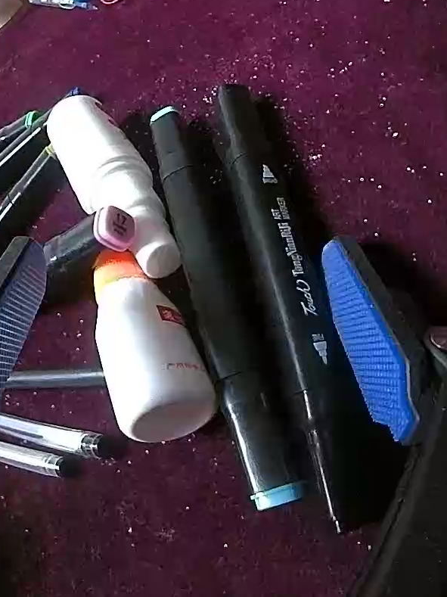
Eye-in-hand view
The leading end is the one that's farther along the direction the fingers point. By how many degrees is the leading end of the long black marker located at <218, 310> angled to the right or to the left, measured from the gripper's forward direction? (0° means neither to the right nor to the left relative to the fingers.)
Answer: To the left by 14 degrees.
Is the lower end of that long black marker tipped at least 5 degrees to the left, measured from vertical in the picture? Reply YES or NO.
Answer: NO
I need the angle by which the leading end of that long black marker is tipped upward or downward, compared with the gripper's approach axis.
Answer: Upward by 28 degrees.
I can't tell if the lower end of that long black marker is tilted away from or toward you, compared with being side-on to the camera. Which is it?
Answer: Toward me.
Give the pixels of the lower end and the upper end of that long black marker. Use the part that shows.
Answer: <279, 505> and <157, 110>
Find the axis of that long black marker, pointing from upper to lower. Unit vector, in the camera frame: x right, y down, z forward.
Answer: [0.28, 0.87, -0.41]
